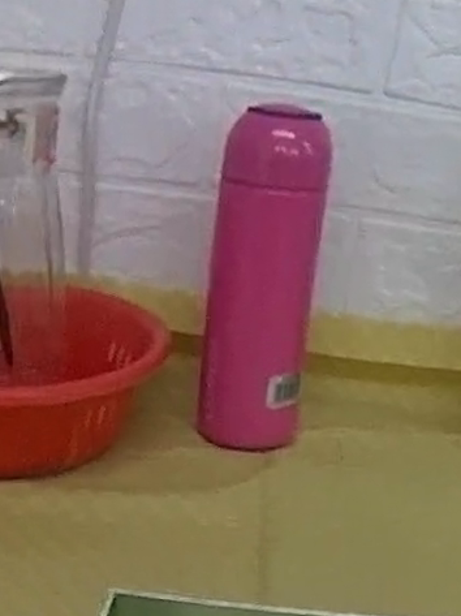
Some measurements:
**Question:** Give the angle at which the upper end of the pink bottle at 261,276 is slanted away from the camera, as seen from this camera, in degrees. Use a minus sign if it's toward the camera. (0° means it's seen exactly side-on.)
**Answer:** -14

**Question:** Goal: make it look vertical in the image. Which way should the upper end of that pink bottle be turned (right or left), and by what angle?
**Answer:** turn it left by 7 deg

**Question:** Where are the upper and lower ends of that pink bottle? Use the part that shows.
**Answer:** 286,105 and 244,449

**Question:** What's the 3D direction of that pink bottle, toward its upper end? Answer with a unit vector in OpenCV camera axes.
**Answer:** [0.09, -0.96, -0.27]

